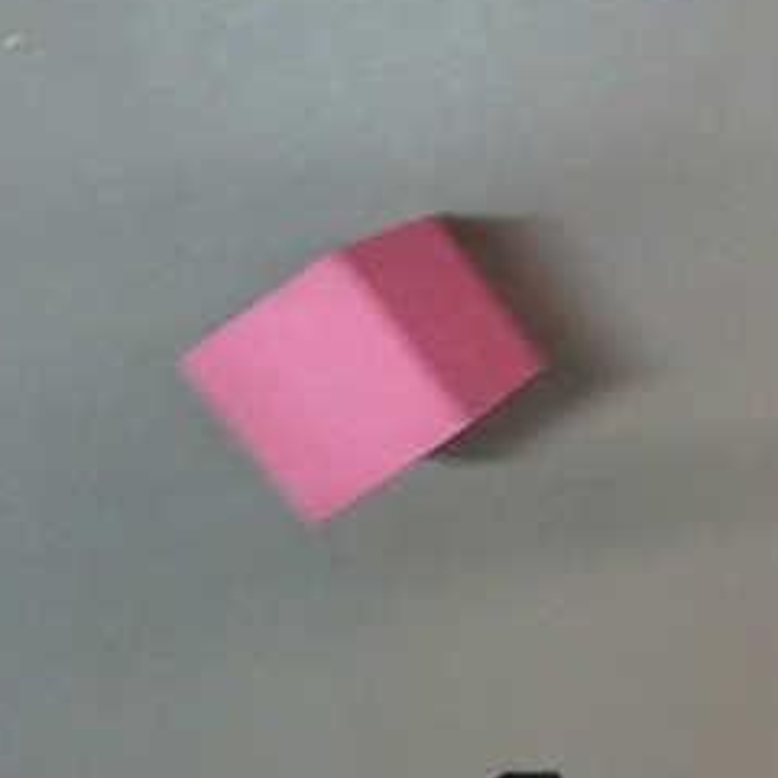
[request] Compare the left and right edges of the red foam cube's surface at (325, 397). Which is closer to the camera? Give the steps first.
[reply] Normal (right, down, forward): [-0.45, 0.31, -0.84]
Result: The right edge
